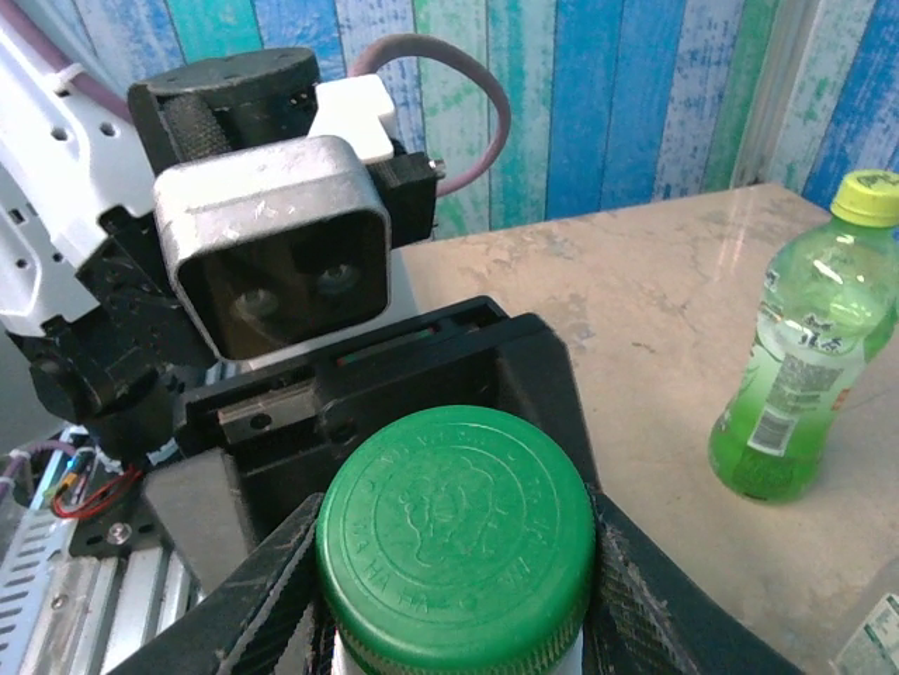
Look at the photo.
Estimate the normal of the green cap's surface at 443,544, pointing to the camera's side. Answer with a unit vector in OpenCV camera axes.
[-0.06, -0.64, -0.77]
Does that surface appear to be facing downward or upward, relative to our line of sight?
up
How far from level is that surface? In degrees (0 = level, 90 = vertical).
11°
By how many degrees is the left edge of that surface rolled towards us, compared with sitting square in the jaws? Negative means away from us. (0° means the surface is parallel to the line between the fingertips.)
-2
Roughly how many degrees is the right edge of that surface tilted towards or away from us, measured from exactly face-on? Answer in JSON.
{"direction": "towards", "degrees": 4}
